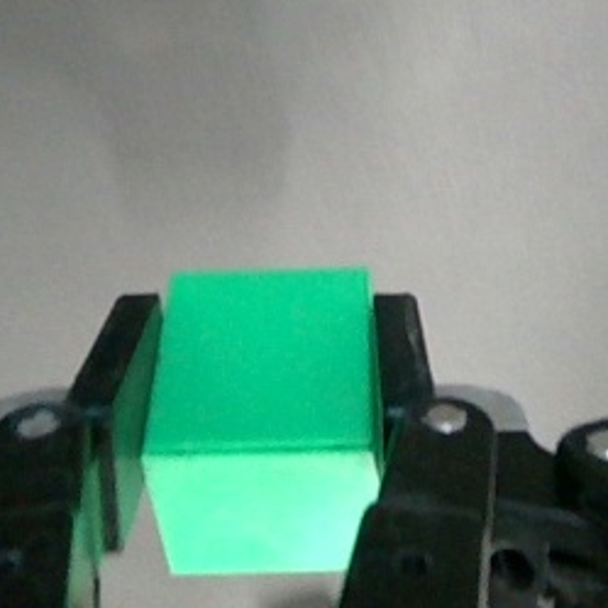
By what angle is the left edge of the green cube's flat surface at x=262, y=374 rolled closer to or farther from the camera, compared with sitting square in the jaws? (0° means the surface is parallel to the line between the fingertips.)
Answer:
Farther from the camera by 1 deg
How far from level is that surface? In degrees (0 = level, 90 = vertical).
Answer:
88 deg
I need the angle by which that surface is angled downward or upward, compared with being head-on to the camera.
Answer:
Upward by 35 deg
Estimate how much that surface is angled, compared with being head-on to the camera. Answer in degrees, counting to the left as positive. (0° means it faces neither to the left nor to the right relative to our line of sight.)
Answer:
6
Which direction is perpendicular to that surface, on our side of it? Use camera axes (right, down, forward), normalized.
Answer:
x=-0.06, y=-0.63, z=-0.77
